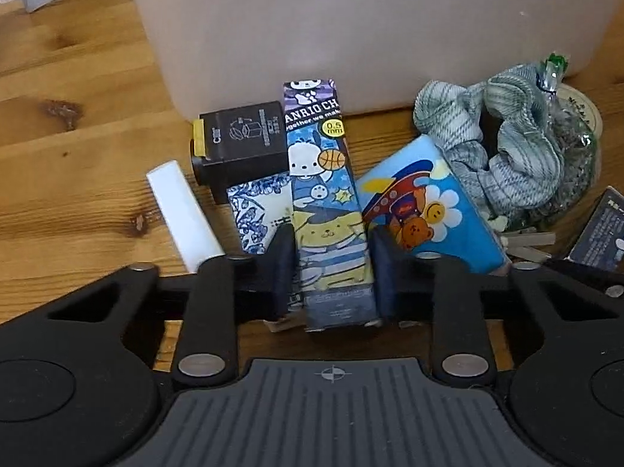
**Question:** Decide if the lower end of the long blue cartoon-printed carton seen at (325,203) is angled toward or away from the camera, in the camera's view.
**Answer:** toward

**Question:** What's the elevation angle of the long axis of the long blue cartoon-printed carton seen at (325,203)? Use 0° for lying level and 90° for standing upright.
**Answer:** 8°

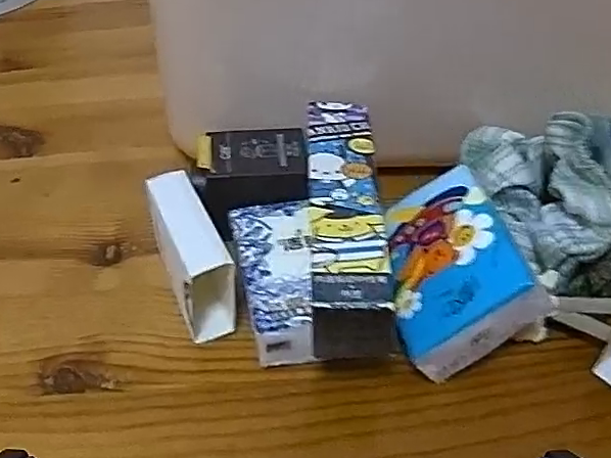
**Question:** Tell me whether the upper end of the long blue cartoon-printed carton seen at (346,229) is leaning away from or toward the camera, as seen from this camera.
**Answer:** away

